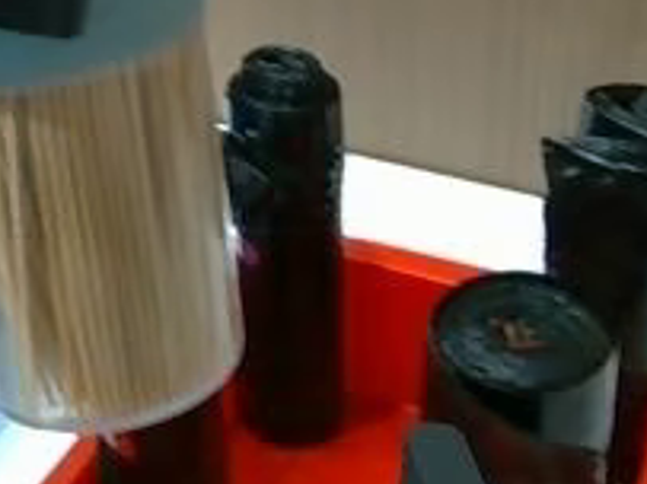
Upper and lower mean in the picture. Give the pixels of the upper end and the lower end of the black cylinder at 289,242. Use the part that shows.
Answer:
283,48 and 294,444
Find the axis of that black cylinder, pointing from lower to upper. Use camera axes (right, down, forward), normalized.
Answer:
[0.00, -0.81, -0.58]
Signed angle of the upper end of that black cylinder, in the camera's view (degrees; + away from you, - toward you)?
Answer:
-36
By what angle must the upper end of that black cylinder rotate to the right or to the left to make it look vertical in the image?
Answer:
turn it right by 2 degrees
